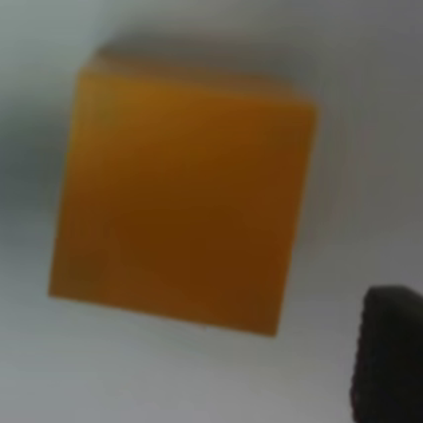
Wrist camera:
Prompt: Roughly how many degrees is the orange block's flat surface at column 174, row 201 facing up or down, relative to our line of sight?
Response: Down by 12 degrees.

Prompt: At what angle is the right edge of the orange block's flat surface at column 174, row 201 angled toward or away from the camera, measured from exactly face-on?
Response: Away from the camera by 2 degrees.

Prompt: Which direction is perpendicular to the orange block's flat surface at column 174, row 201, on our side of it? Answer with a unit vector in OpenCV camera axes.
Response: [0.07, 0.22, -0.97]

